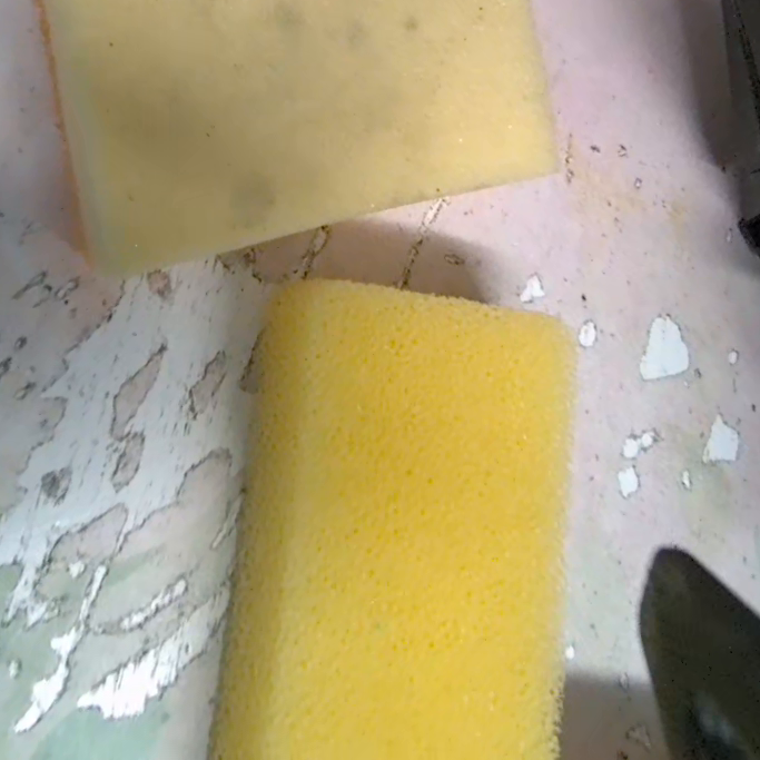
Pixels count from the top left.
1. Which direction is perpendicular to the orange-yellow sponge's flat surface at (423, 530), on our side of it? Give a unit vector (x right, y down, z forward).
x=0.51, y=0.11, z=-0.85
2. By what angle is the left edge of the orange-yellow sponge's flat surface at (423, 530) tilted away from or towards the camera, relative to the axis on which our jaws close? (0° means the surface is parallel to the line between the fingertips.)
Towards by 24°.
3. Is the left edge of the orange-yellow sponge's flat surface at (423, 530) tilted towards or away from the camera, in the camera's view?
Towards.
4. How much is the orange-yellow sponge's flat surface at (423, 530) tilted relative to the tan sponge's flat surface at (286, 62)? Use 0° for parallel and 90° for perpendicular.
1°.
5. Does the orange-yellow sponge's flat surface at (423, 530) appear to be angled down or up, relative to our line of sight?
Down.
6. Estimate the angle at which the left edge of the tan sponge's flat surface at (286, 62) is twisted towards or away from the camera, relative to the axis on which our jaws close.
Towards by 24°.
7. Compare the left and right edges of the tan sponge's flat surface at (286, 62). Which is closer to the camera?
Left.
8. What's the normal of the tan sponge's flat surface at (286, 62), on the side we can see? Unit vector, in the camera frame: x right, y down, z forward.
x=0.52, y=0.13, z=-0.84
